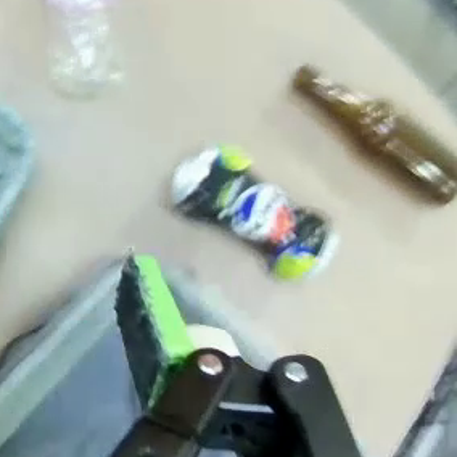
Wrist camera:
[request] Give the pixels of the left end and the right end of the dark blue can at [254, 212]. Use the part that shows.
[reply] [180, 161] and [326, 264]
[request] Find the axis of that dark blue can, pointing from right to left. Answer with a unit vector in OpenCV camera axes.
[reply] x=-0.78, y=-0.52, z=-0.35
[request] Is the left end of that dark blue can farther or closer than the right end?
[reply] closer
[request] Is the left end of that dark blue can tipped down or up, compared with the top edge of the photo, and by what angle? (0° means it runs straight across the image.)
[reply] 35 deg up
